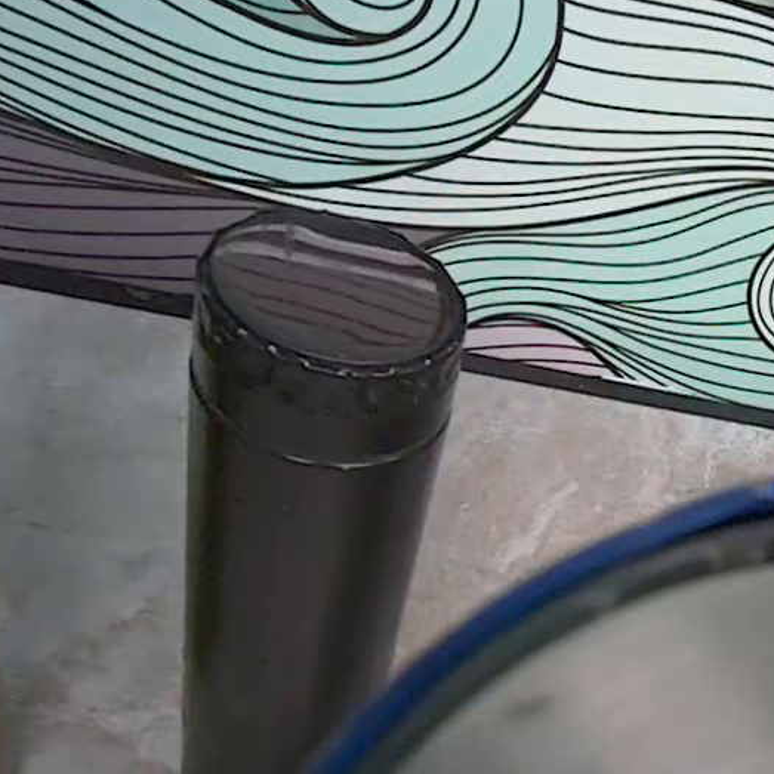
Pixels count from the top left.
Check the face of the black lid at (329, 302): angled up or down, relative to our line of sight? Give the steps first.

Normal (right, down, forward): [0.15, -0.71, -0.68]
Result: up

